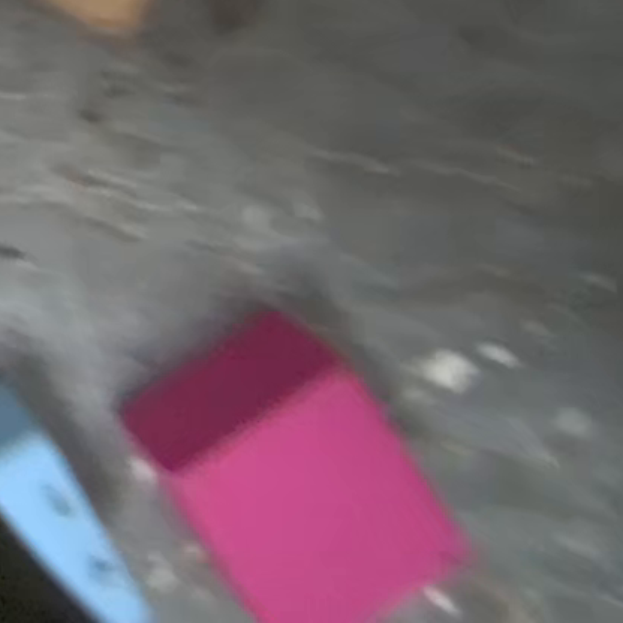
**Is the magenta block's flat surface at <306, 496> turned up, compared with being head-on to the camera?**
No.

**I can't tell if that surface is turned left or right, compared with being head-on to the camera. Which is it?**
Right.

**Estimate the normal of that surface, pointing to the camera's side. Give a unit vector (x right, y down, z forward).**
(0.55, 0.37, -0.74)

